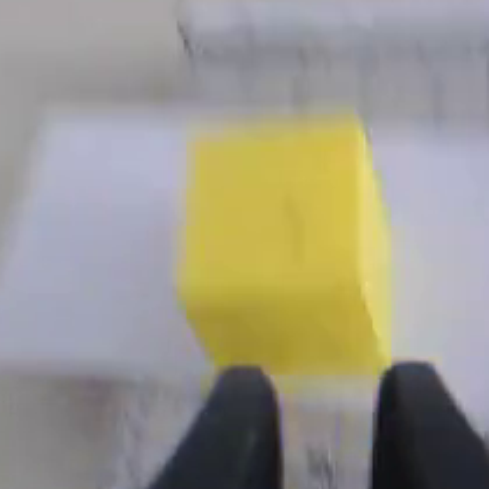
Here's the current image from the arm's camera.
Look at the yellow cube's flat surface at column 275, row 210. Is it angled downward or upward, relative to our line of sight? Upward
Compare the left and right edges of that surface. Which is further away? The left edge
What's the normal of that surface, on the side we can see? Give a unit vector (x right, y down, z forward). [-0.29, -0.43, -0.85]
